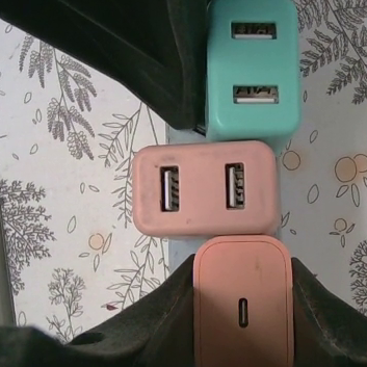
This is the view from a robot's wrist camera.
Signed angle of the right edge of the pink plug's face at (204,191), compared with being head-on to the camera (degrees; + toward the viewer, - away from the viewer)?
8
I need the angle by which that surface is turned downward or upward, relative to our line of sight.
6 deg upward
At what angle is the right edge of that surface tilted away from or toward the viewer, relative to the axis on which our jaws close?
2 deg toward the viewer
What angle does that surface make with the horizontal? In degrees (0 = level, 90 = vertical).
3 deg
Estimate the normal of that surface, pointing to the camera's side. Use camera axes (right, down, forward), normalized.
x=-0.20, y=-0.12, z=-0.97
